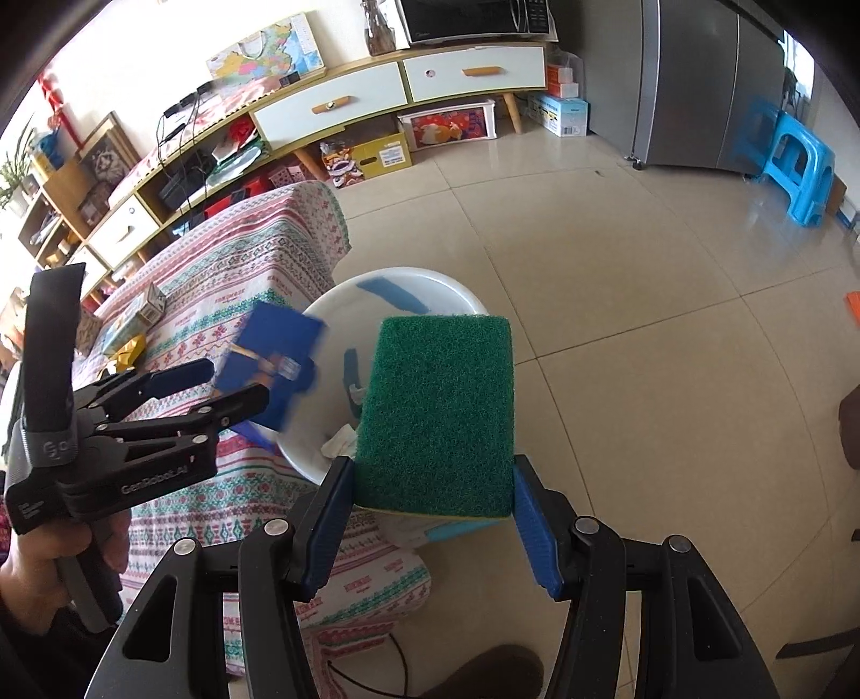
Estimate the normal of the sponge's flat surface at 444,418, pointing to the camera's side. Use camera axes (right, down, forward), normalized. (-0.10, -0.54, -0.83)
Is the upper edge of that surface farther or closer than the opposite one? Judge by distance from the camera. Farther.
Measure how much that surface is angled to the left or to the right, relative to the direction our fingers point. Left by 8 degrees.
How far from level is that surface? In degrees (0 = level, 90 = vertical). 5 degrees.
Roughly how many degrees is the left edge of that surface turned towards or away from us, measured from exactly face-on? Away by 4 degrees.
